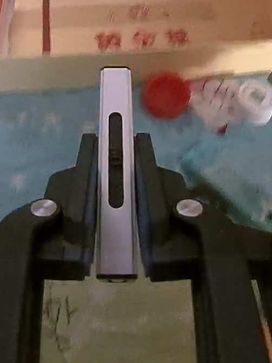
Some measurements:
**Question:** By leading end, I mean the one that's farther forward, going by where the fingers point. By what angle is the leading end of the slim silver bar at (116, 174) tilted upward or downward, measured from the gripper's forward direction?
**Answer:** 26 degrees up.

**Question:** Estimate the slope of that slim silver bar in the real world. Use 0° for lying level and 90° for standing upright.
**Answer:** 3 degrees.

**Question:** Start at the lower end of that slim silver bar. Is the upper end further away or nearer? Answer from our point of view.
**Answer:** Further away.

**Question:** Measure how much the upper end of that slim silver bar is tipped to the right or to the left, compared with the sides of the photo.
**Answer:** 1 degree left.

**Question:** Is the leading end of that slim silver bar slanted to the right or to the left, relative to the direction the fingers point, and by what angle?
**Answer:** 1 degree left.

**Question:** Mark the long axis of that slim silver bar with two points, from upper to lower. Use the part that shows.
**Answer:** (113, 67) and (118, 279)

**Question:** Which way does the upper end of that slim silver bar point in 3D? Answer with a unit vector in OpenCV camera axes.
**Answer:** (-0.06, -0.88, 0.46)

